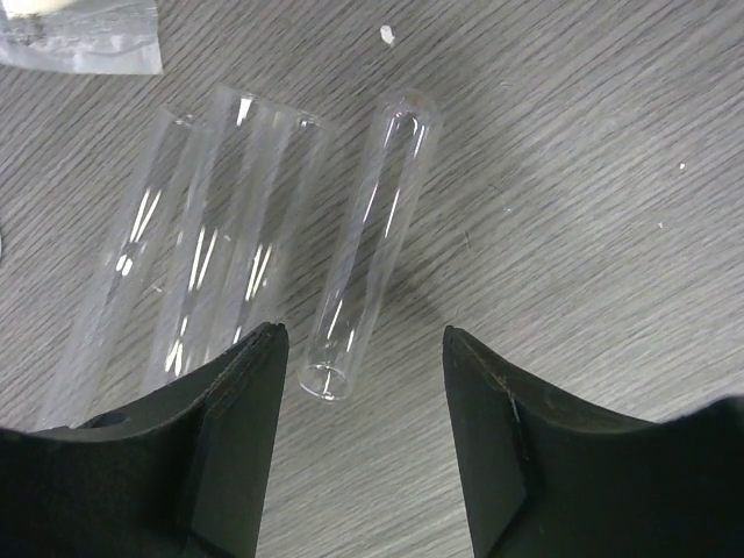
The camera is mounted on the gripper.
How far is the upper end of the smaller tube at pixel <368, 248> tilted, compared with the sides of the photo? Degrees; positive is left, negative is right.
-18
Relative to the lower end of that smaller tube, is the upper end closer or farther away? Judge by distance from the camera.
Closer
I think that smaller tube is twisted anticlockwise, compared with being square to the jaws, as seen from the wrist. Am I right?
Nope
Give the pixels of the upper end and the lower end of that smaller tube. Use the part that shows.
<418, 91> and <320, 398>
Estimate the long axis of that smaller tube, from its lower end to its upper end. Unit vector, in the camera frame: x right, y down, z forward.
x=0.30, y=-0.90, z=-0.33
